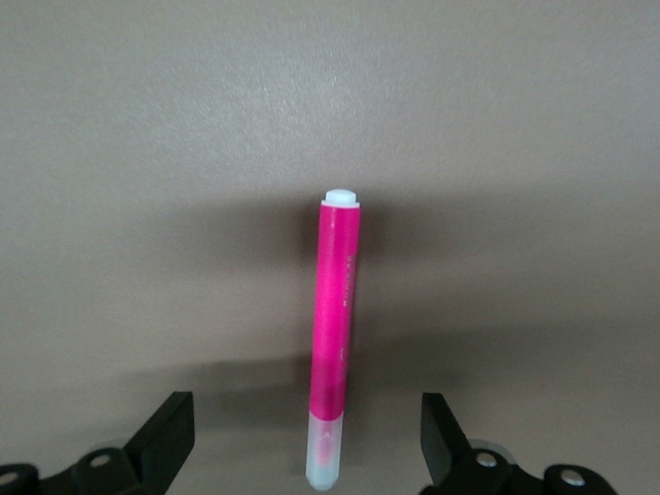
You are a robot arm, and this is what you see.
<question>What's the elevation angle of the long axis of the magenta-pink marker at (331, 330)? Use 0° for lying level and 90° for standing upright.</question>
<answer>2 degrees</answer>
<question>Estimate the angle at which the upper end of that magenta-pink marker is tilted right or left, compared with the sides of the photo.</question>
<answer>4 degrees right</answer>
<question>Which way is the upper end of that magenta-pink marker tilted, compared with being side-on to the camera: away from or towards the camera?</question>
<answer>towards the camera</answer>
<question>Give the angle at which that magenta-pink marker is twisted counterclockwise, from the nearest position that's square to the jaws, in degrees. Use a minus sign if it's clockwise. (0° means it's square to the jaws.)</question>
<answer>-5</answer>
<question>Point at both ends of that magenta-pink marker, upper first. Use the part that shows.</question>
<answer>(341, 189) and (321, 489)</answer>
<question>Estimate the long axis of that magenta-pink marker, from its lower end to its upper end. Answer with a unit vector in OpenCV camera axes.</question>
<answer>[0.06, -0.97, -0.24]</answer>
